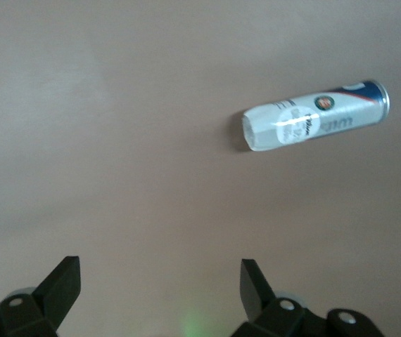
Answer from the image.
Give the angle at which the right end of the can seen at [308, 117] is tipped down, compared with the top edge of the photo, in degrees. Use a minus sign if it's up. -14
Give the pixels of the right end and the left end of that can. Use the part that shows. [388, 97] and [244, 134]
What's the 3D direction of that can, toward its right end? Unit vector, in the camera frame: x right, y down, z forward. [0.97, -0.25, 0.05]
